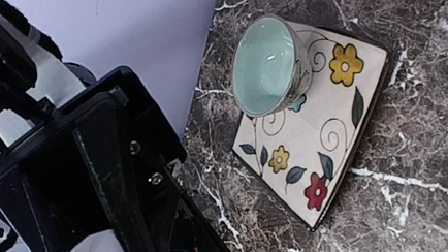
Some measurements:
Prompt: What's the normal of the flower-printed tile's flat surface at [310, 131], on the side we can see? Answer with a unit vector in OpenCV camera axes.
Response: x=-0.83, y=-0.16, z=-0.54

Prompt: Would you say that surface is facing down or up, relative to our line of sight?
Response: Up.

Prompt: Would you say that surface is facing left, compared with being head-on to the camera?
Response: Yes.

